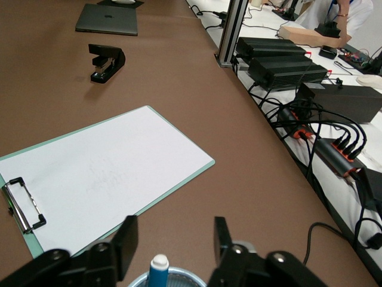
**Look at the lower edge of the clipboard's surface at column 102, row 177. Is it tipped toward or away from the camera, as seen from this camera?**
toward

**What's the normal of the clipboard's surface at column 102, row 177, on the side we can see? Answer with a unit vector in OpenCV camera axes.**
(0.16, -0.73, -0.66)

